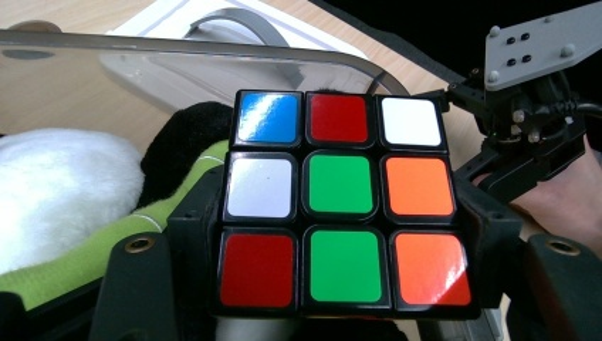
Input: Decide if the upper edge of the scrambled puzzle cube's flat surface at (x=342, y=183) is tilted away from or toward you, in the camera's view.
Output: Away
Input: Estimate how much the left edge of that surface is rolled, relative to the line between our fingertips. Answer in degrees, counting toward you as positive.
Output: 0
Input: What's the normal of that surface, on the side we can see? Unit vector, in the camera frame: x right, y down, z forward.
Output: x=0.00, y=-0.43, z=-0.90
